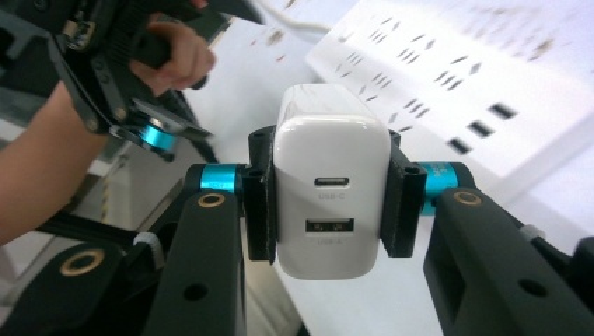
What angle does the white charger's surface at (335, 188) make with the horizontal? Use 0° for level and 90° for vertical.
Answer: 64°
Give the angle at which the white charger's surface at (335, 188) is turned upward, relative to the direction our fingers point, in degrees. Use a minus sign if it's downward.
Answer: -7
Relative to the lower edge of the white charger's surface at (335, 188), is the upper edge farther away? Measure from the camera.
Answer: nope
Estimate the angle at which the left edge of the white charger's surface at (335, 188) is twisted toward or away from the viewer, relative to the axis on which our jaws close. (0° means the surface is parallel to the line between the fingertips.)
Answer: toward the viewer by 1°
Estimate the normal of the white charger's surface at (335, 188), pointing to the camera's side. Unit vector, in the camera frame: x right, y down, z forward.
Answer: x=0.02, y=0.42, z=-0.91
